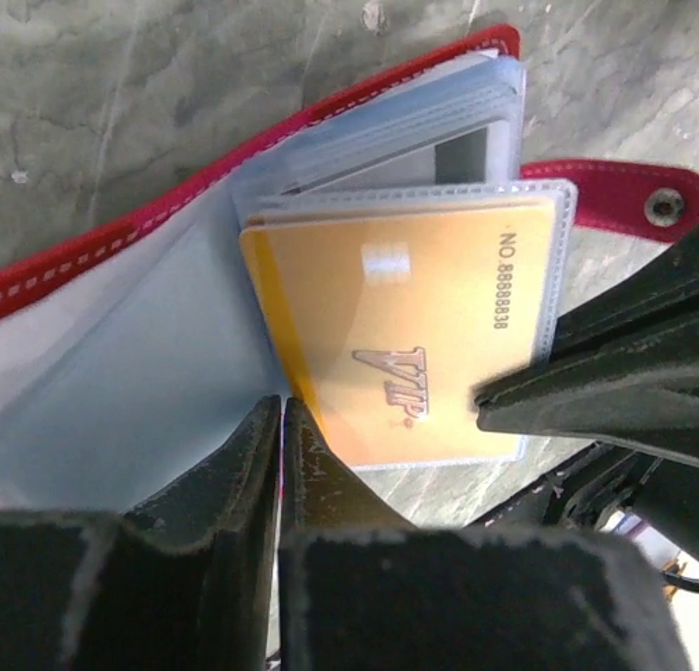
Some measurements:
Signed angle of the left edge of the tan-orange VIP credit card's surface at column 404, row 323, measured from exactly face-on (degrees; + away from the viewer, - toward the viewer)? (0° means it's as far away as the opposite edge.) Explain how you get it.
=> Normal (right, down, forward): (-0.10, 0.69, -0.72)
Result: 3
